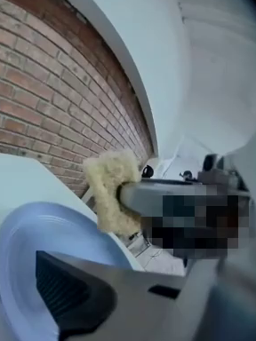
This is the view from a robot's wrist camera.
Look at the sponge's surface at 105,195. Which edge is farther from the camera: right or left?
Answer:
Right
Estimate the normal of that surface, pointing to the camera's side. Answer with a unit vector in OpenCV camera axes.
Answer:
[0.39, 0.01, -0.92]
